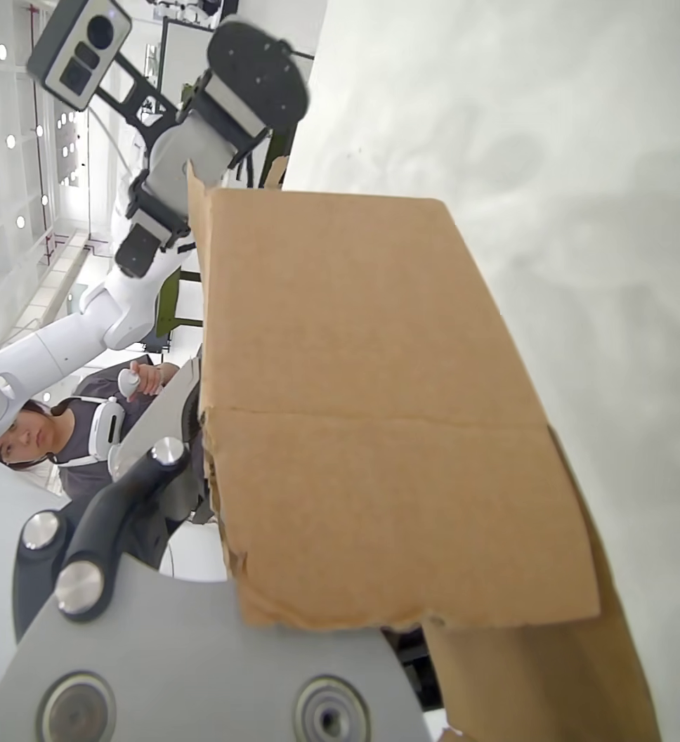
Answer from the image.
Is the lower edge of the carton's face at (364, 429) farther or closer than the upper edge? closer
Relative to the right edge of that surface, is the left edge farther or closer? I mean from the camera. closer
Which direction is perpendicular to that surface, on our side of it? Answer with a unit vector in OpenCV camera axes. (0.36, -0.46, -0.81)
